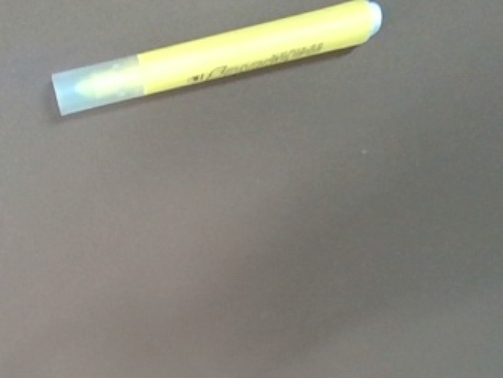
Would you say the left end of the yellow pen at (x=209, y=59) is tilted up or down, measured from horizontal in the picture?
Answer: Down
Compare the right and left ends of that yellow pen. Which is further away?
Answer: Right
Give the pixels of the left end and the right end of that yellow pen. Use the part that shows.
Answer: (x=55, y=95) and (x=381, y=20)
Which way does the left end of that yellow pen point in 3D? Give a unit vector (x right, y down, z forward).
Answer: [-0.95, 0.18, -0.24]
